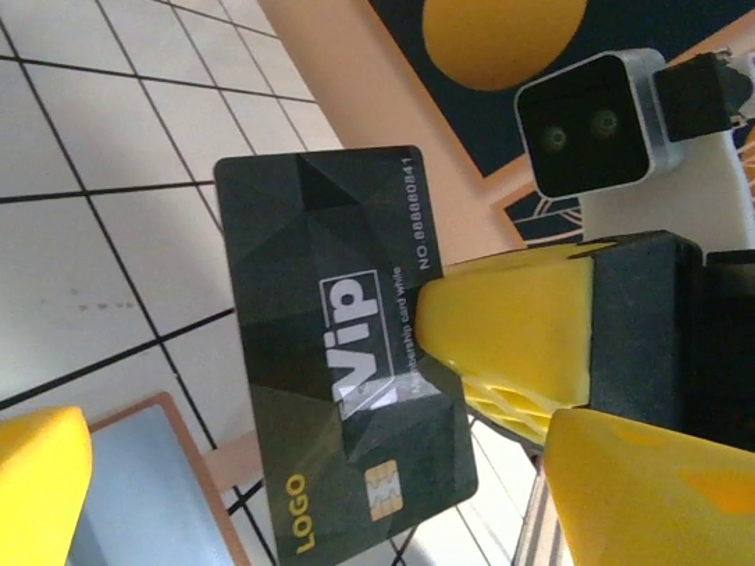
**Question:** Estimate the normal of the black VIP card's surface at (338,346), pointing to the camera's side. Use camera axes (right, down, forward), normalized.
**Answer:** x=0.53, y=-0.02, z=-0.85

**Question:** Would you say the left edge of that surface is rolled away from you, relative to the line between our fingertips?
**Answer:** Nope.

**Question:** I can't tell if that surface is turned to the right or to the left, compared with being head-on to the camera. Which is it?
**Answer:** Right.

